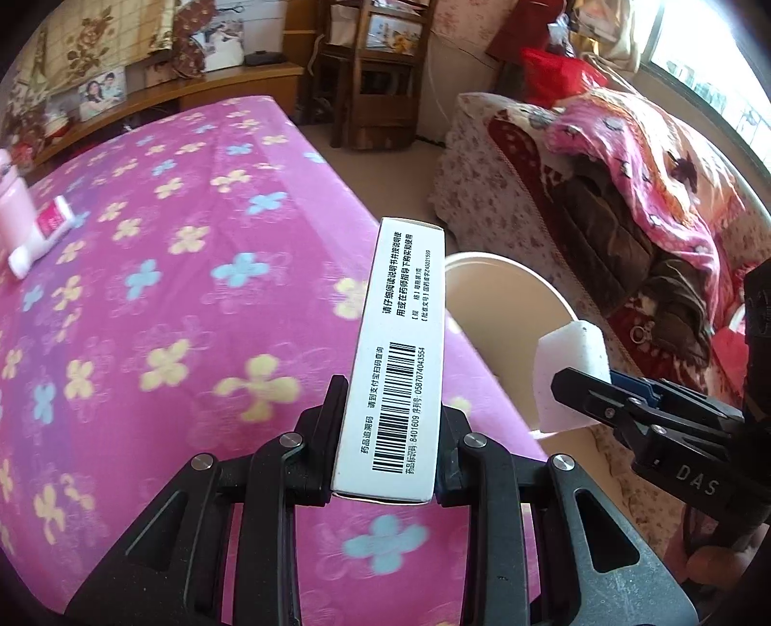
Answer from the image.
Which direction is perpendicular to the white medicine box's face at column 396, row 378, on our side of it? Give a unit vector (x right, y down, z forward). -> x=0.14, y=-0.52, z=-0.84
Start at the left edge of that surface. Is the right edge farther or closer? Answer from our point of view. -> Farther
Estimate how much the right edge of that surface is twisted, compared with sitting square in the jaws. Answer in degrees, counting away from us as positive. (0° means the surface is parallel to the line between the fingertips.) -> 6
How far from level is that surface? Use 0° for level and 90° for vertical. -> 5°
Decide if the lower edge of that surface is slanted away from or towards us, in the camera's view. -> Towards
